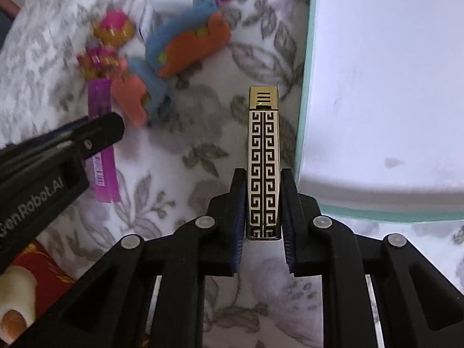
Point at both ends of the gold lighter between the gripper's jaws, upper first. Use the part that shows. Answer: 265,86 and 262,240
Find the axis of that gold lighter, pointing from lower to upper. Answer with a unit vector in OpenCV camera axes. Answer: (0.07, -0.97, 0.22)
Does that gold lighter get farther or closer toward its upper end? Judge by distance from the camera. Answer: Farther
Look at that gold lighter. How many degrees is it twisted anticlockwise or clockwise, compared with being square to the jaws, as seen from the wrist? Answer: 2 degrees clockwise
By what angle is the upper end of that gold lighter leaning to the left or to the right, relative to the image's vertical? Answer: 1 degree right
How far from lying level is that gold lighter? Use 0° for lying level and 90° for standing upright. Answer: 11 degrees
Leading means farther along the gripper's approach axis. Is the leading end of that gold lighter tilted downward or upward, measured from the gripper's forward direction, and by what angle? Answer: 48 degrees up
